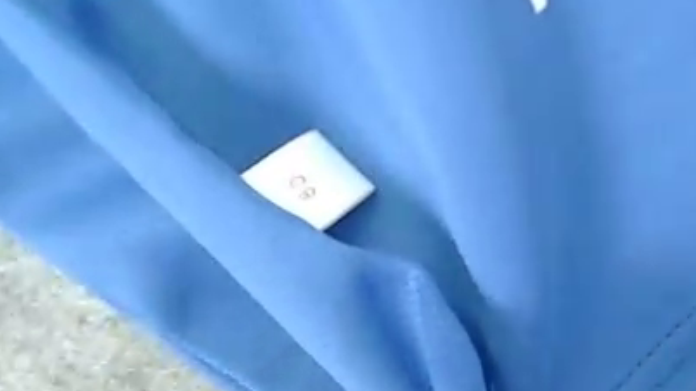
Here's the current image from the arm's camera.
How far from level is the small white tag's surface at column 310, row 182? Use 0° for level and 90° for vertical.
27 degrees.

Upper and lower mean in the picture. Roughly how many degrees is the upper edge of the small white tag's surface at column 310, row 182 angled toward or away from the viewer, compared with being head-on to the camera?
12 degrees away.

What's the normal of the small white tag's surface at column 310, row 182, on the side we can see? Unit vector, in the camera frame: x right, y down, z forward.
(-0.04, -0.19, -0.98)

